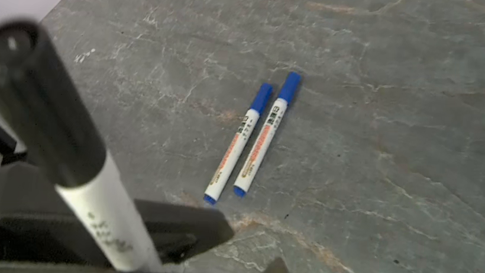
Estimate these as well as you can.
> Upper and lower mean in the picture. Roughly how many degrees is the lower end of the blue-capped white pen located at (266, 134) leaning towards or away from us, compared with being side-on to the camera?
21 degrees towards.
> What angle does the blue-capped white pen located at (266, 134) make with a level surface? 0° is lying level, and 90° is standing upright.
1 degree.
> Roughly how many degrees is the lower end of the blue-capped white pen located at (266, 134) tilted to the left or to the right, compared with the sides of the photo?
26 degrees left.
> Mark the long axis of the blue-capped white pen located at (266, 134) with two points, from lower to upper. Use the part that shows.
(237, 195) and (296, 73)
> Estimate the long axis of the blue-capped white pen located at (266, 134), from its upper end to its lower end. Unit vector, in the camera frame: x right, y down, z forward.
x=-0.46, y=0.83, z=-0.31
